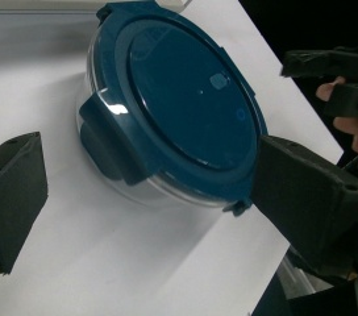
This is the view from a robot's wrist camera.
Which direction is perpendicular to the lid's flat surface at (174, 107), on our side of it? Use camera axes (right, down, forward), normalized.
x=0.64, y=-0.39, z=-0.67
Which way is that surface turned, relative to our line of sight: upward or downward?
Upward.
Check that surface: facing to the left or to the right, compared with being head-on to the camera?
To the right.
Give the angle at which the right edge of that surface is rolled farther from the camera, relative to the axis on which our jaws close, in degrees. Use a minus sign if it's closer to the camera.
31
